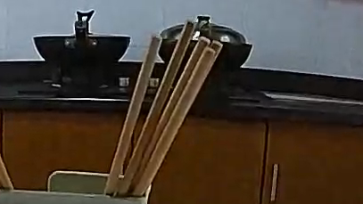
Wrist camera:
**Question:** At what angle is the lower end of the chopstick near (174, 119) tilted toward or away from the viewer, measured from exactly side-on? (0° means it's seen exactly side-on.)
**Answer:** 27 deg away from the viewer

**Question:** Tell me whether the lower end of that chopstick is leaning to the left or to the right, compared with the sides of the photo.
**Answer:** To the left

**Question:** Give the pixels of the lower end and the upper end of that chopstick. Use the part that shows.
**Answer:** (136, 199) and (212, 39)

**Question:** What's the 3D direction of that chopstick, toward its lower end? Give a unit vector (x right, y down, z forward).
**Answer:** x=-0.39, y=0.83, z=0.40

